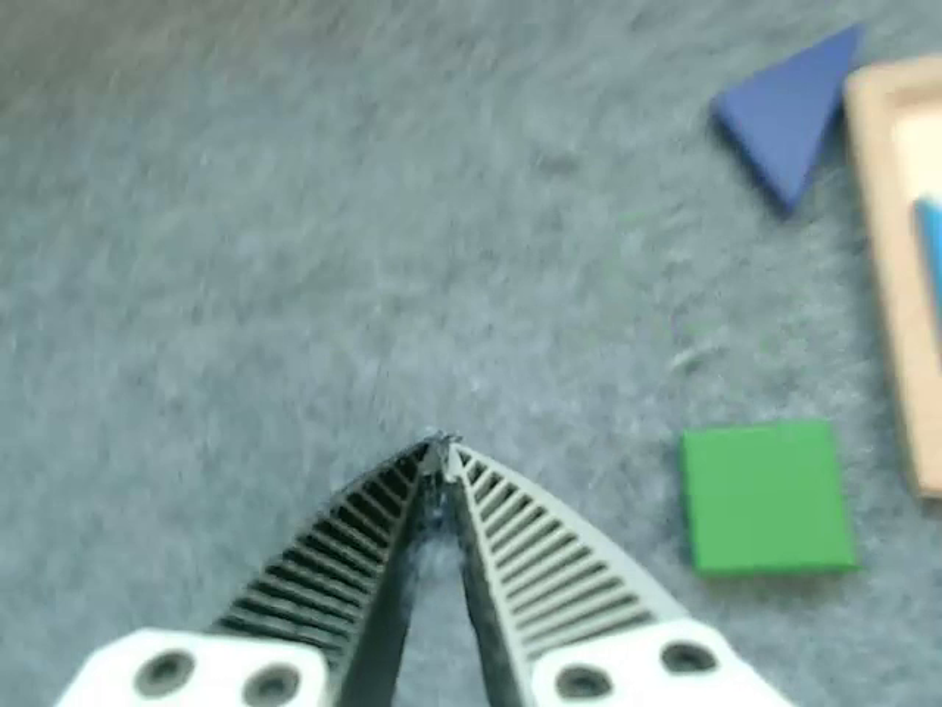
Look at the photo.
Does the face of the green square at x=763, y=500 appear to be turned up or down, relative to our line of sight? up
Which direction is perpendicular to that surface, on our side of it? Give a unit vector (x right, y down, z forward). (-0.32, -0.37, -0.87)
